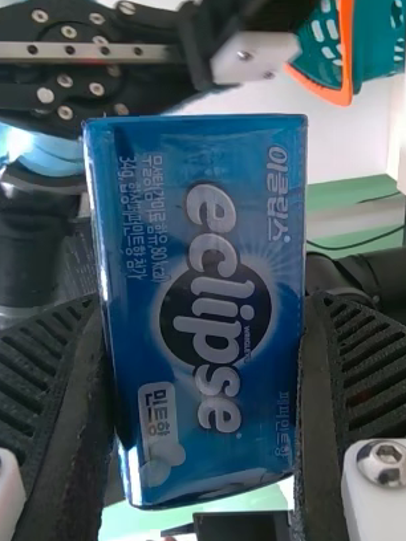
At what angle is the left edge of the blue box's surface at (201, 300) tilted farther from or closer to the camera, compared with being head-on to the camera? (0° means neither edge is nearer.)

7 degrees closer.

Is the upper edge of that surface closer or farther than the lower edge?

Closer.

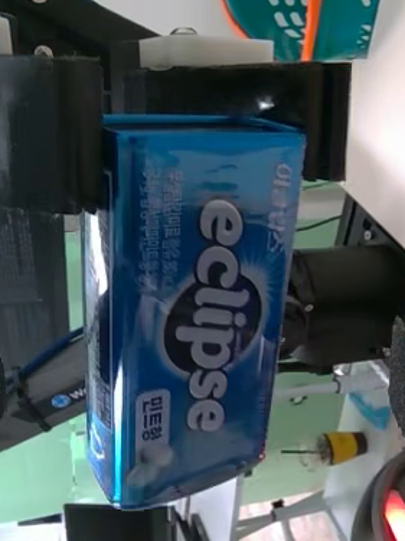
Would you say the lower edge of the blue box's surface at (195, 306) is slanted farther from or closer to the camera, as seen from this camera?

Farther.

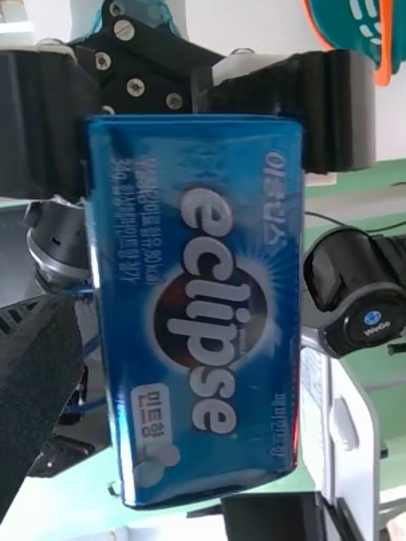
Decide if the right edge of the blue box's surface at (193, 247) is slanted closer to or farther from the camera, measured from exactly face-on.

Farther.

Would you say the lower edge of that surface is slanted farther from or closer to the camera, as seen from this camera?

Farther.

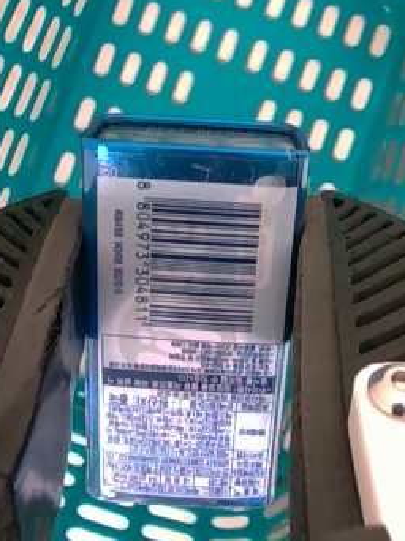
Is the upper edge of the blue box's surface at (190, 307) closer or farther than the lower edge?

Closer.

